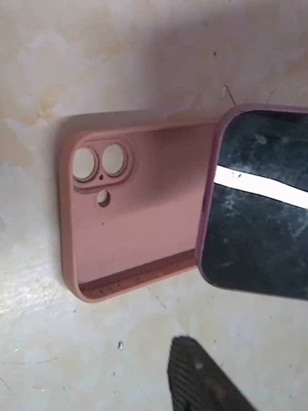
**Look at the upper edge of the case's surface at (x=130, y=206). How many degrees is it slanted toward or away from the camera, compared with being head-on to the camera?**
Toward by 11°.

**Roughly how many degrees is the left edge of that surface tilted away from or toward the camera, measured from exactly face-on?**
Toward by 40°.

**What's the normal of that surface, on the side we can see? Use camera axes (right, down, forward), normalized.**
(0.68, 0.14, -0.72)

